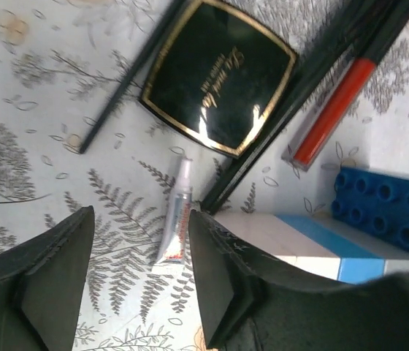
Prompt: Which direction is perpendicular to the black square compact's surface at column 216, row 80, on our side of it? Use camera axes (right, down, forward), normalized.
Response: x=0.22, y=0.15, z=-0.96

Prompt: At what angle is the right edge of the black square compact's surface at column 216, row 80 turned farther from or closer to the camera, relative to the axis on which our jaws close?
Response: farther by 2°

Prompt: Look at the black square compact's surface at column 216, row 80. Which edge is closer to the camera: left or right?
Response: left

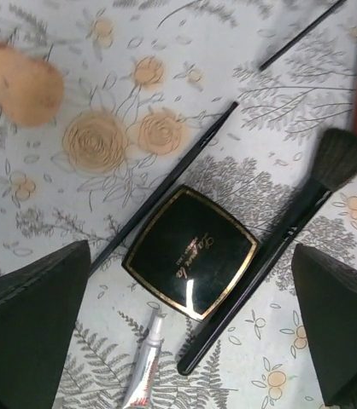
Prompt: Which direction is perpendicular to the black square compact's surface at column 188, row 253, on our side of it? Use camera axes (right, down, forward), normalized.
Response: x=0.09, y=0.01, z=-1.00

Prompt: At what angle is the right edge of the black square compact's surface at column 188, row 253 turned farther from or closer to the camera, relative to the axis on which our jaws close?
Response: farther by 7°

